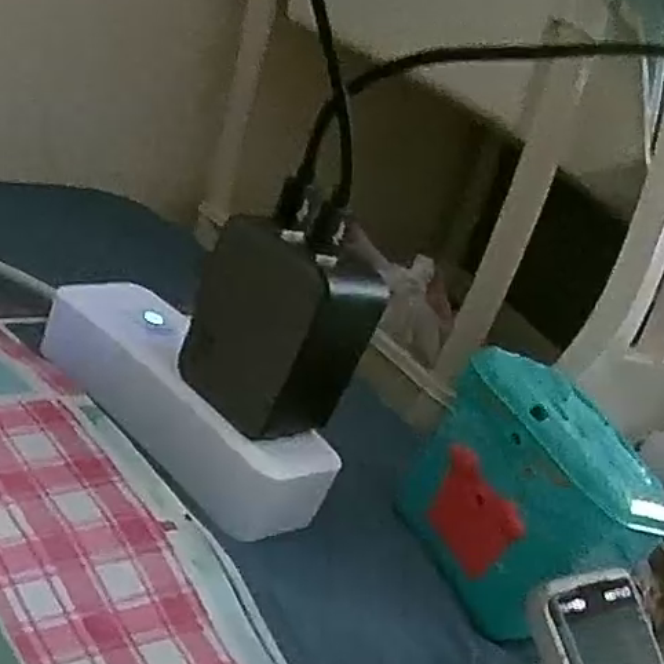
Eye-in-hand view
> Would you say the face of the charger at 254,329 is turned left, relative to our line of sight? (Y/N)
Y
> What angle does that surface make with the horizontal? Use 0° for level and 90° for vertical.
90 degrees.
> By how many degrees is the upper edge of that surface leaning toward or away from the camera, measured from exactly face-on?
7 degrees toward.
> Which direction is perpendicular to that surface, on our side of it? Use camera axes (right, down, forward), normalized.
[-0.51, 0.08, -0.86]
